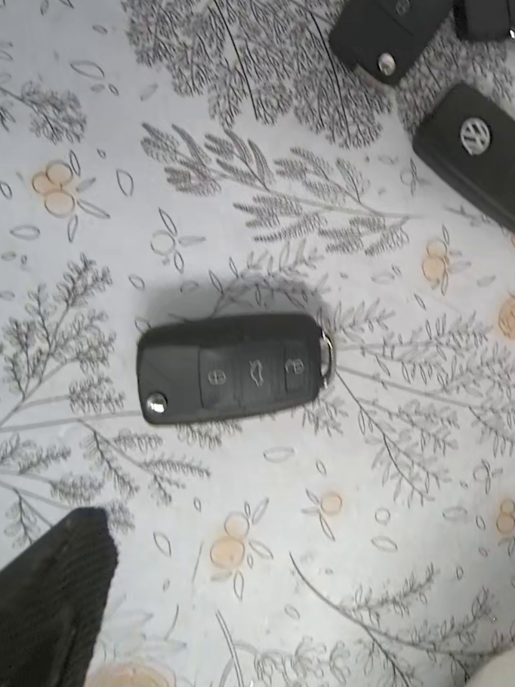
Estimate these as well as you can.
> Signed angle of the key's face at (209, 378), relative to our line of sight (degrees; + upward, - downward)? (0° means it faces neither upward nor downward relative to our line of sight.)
-19
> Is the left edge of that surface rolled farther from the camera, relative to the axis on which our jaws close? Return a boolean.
False
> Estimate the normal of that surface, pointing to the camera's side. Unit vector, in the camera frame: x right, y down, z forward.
x=0.06, y=0.28, z=-0.96
